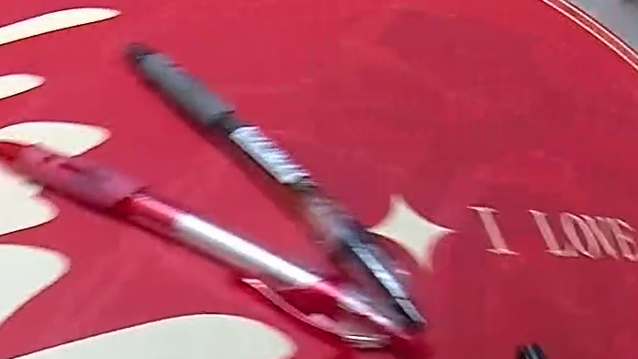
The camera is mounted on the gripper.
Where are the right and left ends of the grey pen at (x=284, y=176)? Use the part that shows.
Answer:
(x=425, y=325) and (x=127, y=47)
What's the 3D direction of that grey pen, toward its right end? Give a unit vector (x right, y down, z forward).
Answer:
(0.66, 0.65, -0.37)
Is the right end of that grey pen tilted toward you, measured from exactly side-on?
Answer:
Yes
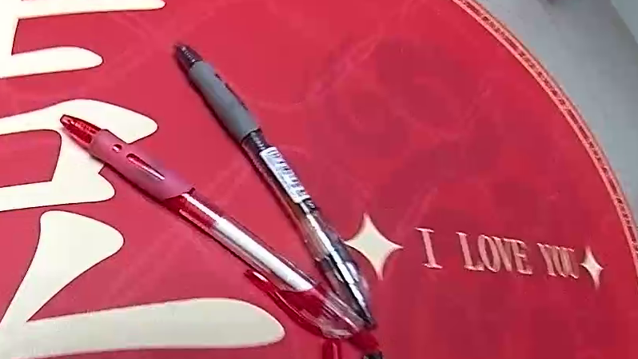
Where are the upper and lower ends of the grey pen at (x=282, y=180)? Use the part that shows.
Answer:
(x=176, y=45) and (x=374, y=326)
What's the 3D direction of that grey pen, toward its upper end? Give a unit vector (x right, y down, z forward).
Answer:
(-0.56, -0.81, 0.17)
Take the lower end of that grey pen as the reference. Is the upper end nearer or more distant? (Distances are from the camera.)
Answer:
More distant
